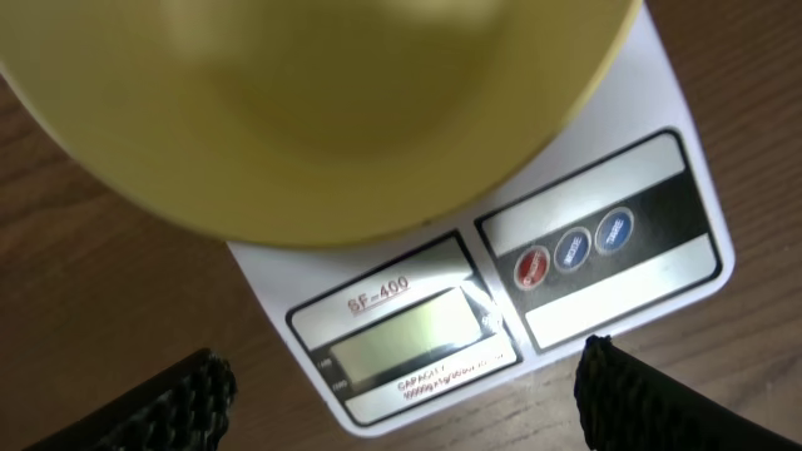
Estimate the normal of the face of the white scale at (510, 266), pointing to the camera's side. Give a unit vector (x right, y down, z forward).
x=-0.03, y=0.25, z=-0.97

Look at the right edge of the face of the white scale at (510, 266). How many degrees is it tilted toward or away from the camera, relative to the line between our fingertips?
1 degree toward the camera

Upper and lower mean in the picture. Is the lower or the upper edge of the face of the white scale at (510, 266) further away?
the lower edge

